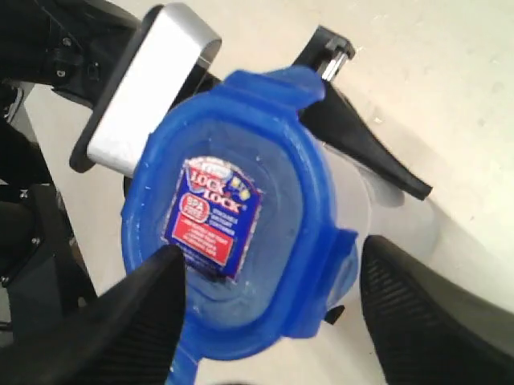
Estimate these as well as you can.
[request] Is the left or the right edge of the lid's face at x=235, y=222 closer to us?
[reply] The right edge
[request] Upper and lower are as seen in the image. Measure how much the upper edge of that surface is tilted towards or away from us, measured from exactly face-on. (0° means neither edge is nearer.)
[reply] Away from us by 1 deg
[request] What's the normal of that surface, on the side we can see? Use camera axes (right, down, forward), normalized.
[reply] [-0.57, -0.07, -0.82]
